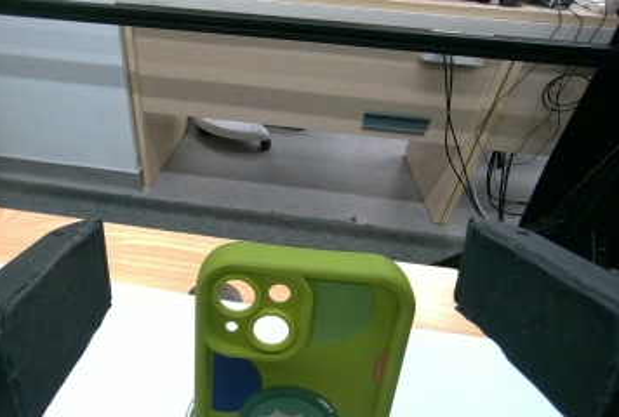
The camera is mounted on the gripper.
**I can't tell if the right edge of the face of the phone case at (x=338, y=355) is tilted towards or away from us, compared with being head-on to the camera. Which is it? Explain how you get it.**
Normal (right, down, forward): [0.08, 0.36, -0.93]
Result: away from us

